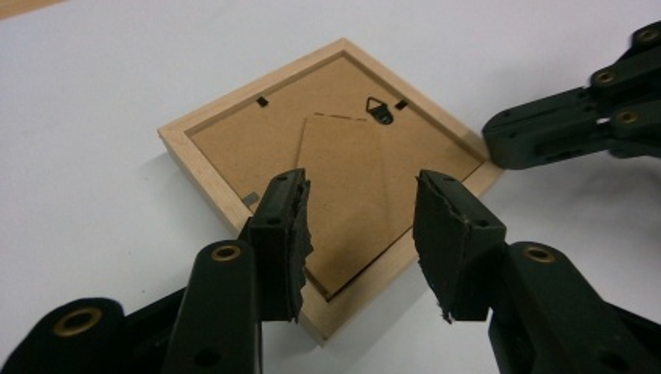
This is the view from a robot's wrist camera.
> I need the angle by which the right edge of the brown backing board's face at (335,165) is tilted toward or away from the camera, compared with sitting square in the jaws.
4 deg away
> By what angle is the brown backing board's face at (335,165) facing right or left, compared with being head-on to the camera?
5 deg right
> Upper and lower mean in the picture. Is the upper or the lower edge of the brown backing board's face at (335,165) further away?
Upper
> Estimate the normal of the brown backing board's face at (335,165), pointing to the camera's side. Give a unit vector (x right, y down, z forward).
[0.06, -0.54, -0.84]
